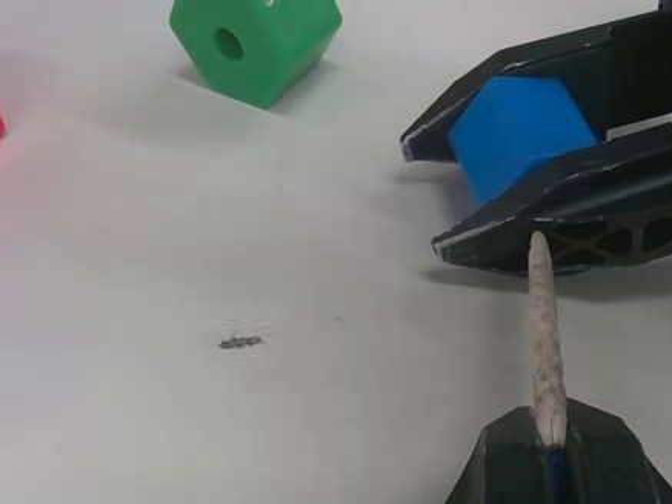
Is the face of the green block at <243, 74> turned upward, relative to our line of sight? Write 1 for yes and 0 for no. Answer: 0
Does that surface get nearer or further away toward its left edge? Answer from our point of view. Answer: further away
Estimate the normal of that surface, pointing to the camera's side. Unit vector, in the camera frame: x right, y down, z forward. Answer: x=-0.38, y=0.77, z=-0.52
